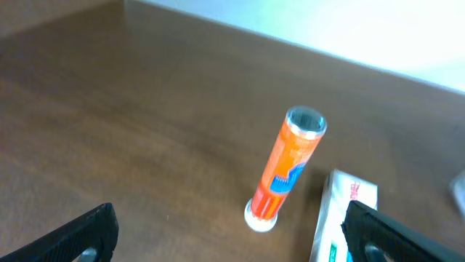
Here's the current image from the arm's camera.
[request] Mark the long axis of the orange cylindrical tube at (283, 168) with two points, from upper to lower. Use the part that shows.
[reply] (312, 109) and (253, 228)
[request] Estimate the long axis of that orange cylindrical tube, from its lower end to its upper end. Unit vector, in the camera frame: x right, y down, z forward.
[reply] x=0.15, y=-0.71, z=-0.69
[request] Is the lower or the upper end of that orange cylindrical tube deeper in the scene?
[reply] The lower end.
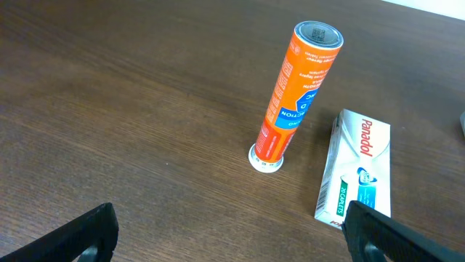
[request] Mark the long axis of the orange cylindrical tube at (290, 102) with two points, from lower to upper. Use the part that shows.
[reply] (260, 171) and (324, 23)
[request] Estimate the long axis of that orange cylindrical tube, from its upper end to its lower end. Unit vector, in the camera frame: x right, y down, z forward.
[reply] x=-0.10, y=0.58, z=0.81
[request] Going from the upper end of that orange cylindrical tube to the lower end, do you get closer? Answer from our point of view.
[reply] No.
